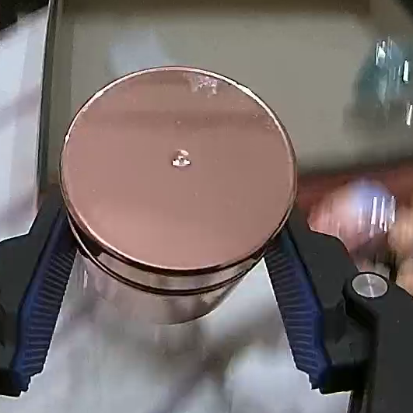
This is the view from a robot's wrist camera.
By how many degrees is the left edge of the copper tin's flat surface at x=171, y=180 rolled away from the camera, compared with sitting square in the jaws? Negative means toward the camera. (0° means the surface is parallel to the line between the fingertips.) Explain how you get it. Normal (right, down, forward): (0.02, -0.32, -0.95)
Line between the fingertips: (0.99, -0.01, 0.10)
Result: 4
